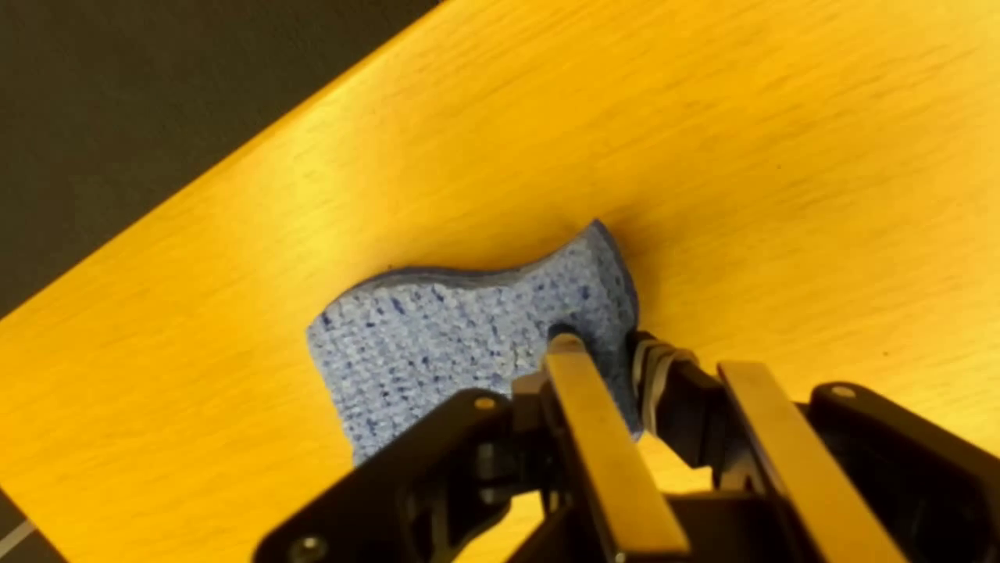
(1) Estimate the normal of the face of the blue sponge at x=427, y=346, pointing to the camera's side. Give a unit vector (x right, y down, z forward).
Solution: [-0.27, 0.30, -0.91]
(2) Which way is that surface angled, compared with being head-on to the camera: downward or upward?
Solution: down
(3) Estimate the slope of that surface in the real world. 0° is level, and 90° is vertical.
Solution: 6 degrees
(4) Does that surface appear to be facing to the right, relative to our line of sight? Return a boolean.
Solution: false
